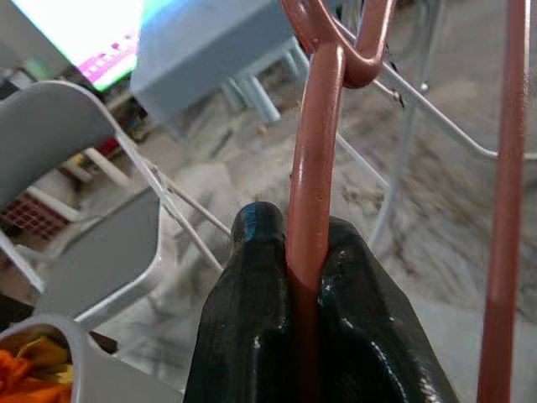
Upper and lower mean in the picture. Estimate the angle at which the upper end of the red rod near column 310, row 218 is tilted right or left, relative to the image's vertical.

4 degrees right.

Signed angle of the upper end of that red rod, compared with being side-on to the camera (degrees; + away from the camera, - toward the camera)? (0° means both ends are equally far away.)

12

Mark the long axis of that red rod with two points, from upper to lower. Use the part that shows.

column 321, row 43 and column 298, row 401

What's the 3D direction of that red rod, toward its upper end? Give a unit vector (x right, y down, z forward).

x=0.09, y=-0.98, z=0.20

